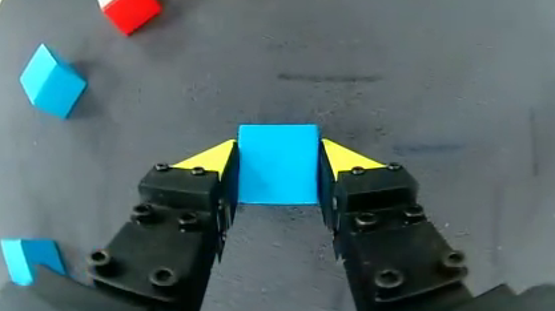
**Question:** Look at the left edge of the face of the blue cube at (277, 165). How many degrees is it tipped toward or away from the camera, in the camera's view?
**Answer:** 3° away from the camera

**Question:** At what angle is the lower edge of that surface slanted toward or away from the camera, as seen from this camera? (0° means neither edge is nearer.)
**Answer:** 1° toward the camera

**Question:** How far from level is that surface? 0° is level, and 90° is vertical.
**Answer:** 3°

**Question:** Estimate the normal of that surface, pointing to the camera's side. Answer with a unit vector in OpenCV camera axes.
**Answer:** [-0.06, -0.05, -1.00]

